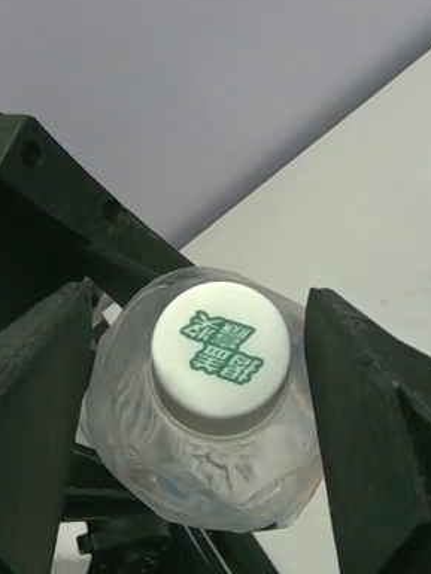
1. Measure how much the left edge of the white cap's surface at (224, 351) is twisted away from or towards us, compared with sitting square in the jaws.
Away by 2°
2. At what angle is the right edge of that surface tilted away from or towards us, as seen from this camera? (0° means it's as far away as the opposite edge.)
0°
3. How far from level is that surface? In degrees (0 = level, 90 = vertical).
23°
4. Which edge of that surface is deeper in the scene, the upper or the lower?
Upper
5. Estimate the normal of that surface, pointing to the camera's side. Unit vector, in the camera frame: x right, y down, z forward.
(-0.02, -0.28, -0.96)
